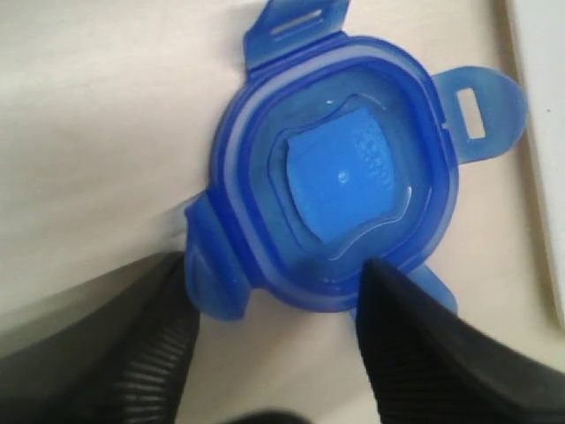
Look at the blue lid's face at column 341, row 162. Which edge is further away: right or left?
the right edge
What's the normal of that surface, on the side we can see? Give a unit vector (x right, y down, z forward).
(0.40, 0.17, -0.90)
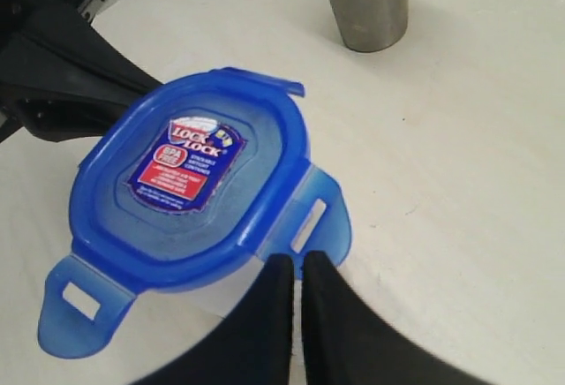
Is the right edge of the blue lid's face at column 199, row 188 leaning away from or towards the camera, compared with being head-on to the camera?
towards the camera
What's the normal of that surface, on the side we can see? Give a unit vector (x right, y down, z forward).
(-0.29, -0.48, -0.83)
